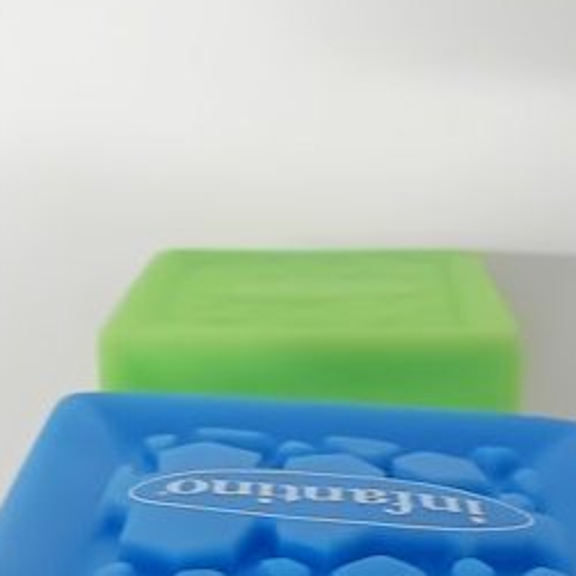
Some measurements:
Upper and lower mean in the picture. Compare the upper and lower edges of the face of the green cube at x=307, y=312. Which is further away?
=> the upper edge
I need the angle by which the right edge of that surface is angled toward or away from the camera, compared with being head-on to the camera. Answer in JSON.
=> {"direction": "toward", "degrees": 1}
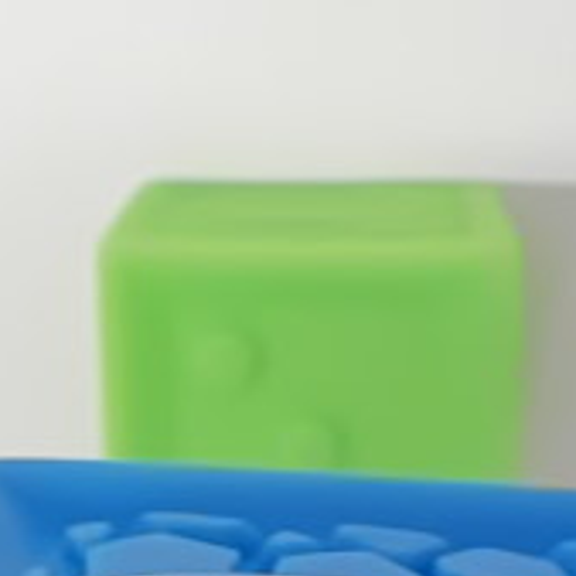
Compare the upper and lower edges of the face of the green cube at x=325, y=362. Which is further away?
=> the lower edge
